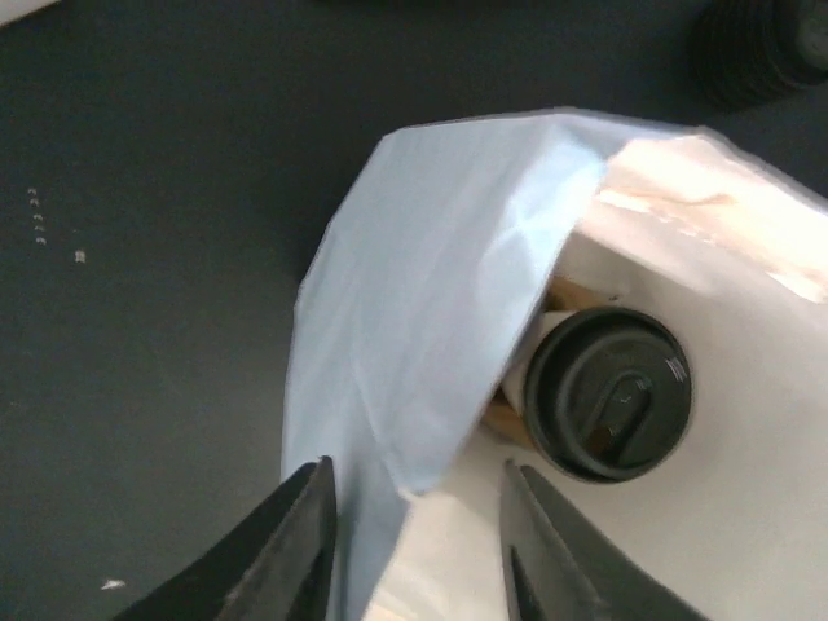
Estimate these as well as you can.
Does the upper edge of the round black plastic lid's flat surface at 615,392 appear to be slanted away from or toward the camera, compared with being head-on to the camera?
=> Toward the camera
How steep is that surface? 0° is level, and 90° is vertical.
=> 9 deg
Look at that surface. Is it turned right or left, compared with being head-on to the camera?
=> Right
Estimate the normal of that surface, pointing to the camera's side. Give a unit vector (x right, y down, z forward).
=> x=0.15, y=0.17, z=-0.97
